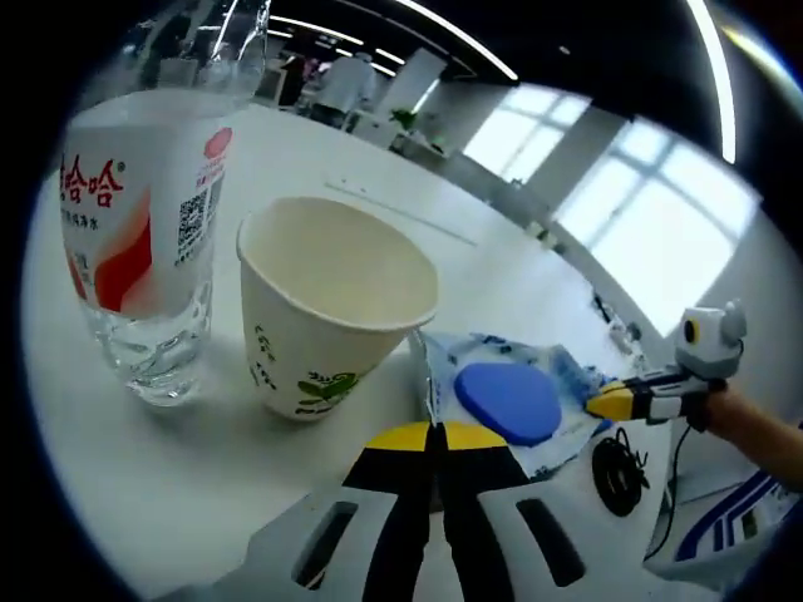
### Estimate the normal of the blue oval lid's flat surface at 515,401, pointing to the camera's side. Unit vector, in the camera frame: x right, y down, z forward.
x=0.40, y=-0.74, z=-0.54

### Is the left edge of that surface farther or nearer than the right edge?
nearer

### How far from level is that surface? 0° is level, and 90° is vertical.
5°

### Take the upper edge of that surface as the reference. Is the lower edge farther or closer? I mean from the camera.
closer

